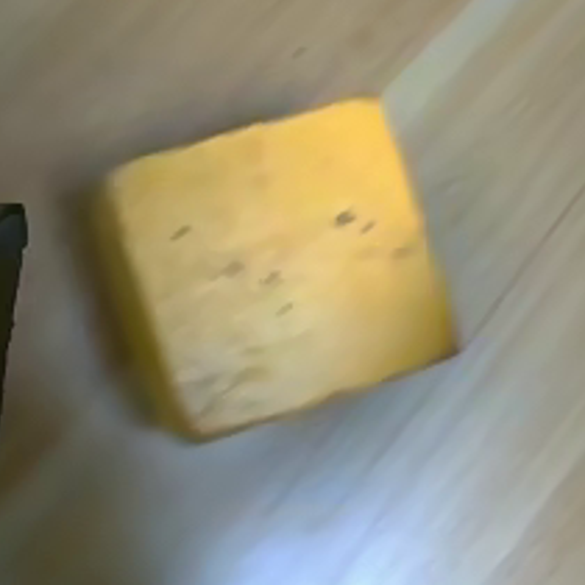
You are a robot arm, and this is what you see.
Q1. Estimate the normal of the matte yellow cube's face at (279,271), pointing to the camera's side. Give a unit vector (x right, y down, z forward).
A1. x=0.25, y=-0.03, z=-0.97

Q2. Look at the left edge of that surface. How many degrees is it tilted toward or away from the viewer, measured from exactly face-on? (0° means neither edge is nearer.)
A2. 14 degrees toward the viewer

